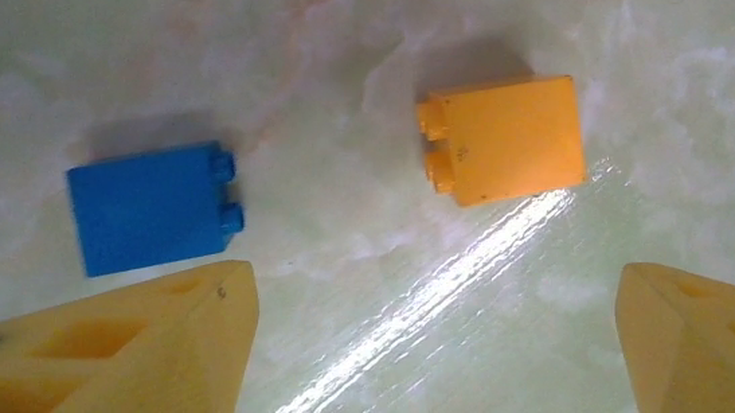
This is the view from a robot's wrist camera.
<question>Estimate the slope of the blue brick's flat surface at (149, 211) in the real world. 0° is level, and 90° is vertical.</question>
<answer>1°</answer>
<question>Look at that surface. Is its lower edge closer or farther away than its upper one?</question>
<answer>farther away</answer>
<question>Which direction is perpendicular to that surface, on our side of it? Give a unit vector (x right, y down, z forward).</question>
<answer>x=0.04, y=0.25, z=-0.97</answer>
